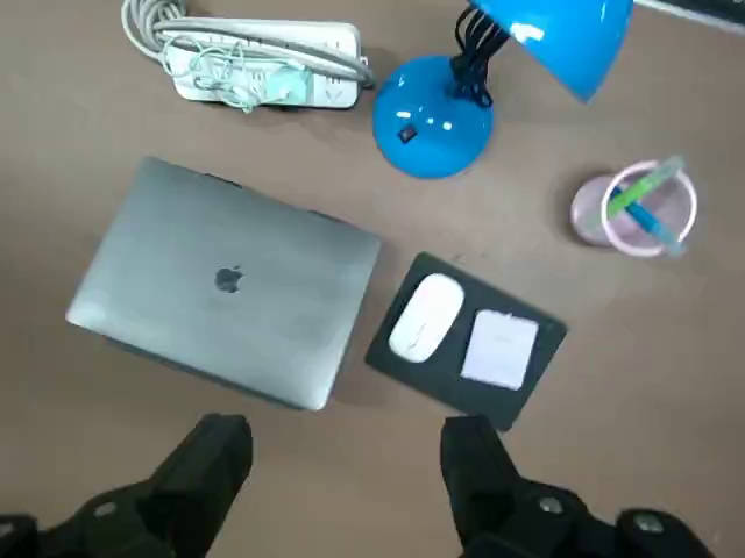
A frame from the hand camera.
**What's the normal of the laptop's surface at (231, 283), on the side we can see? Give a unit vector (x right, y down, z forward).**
[0.04, -0.16, -0.99]

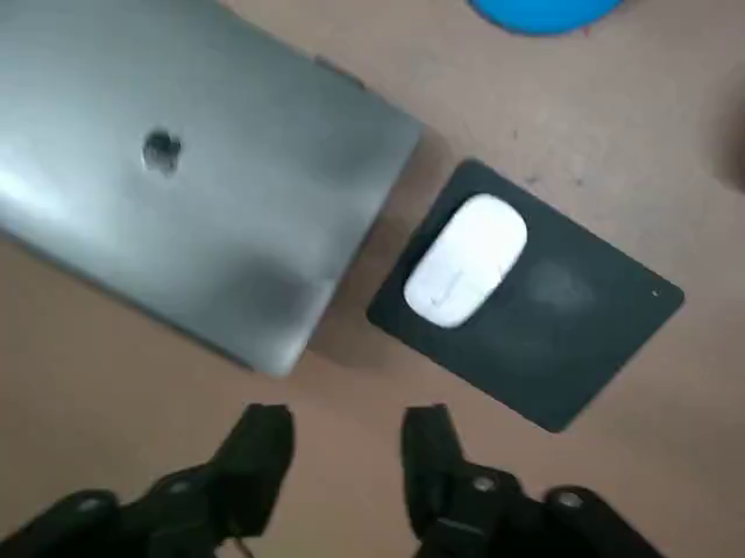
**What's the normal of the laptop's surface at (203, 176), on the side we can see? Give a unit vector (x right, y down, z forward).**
[0.01, 0.04, -1.00]

